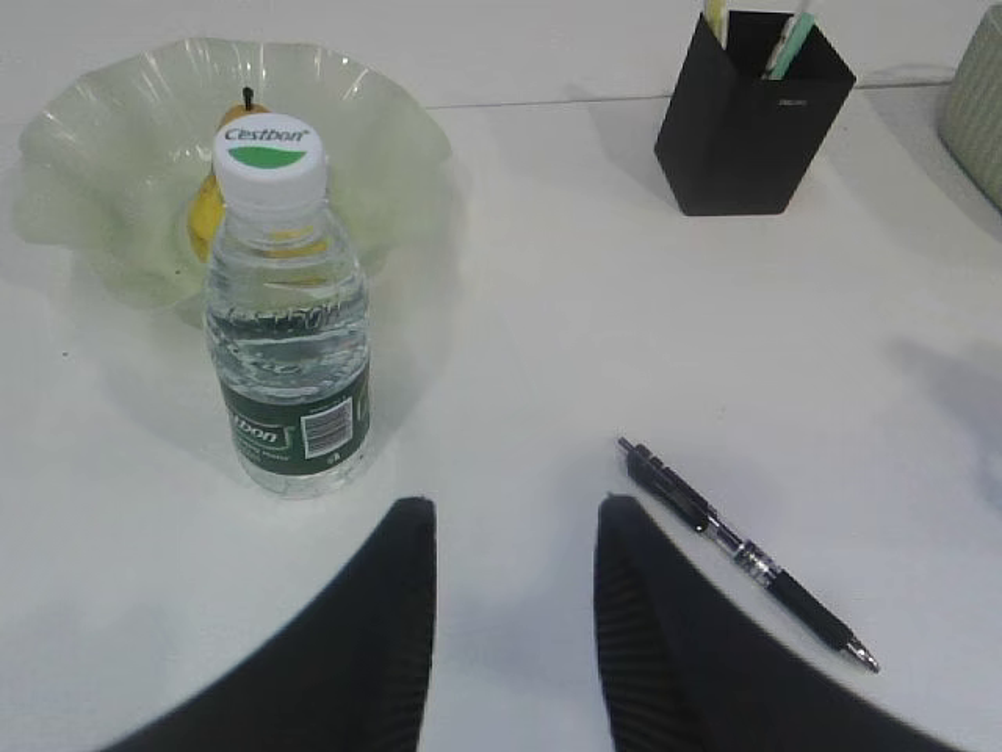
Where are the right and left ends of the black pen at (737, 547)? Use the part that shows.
(878, 670) and (616, 442)
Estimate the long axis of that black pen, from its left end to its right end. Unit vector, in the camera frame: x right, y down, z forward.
(0.70, 0.63, -0.35)
